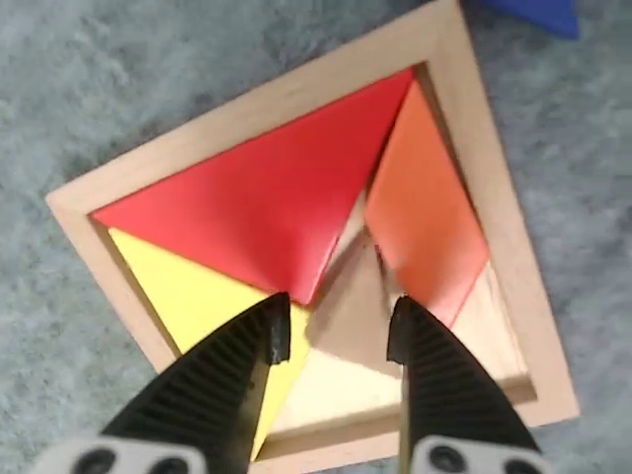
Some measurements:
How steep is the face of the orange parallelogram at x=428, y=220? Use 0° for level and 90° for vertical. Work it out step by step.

Normal (right, down, forward): (-0.13, 0.41, -0.90)
Up: (-0.20, 0.41, -0.89)
Result: 4°.

